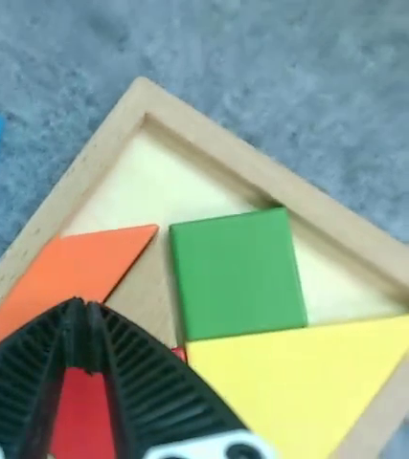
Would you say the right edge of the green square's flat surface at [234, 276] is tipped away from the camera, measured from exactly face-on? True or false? True
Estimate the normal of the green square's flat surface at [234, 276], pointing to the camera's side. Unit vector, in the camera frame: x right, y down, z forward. x=0.08, y=-0.12, z=-0.99
